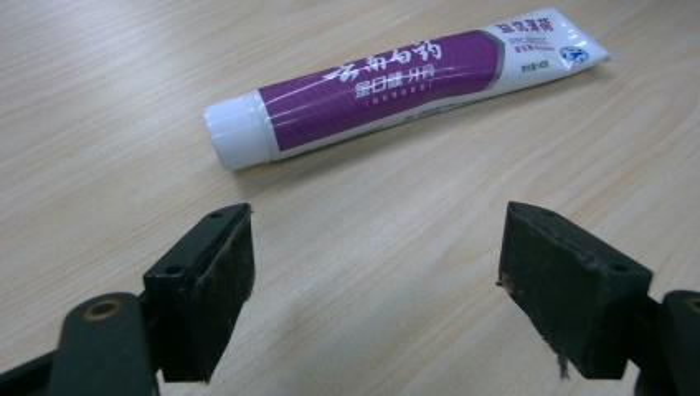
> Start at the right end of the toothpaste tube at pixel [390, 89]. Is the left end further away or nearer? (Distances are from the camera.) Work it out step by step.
Ends: left [212, 142]; right [606, 27]
Axis, right to left (right, down, forward): (-0.91, 0.33, -0.24)
Result: Nearer
